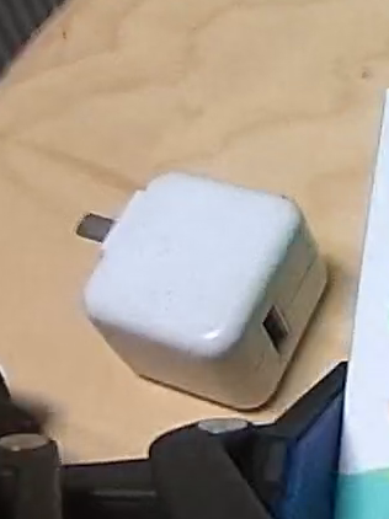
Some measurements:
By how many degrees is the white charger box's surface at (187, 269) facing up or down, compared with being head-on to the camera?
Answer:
Up by 38 deg
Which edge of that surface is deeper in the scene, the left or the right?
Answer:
Left
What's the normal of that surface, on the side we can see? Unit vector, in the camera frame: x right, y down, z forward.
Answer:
[-0.38, -0.58, -0.72]
